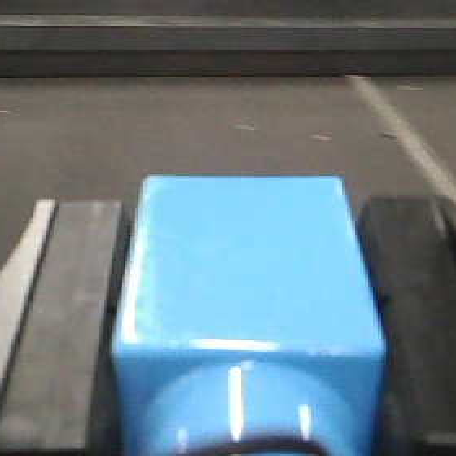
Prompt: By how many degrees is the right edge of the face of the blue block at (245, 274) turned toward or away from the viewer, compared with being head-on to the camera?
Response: 6° away.

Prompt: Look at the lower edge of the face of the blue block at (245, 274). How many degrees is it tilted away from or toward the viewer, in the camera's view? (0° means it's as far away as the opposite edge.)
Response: 52° toward.

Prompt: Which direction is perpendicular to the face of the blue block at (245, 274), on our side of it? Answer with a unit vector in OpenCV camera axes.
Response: [0.05, -0.82, -0.57]

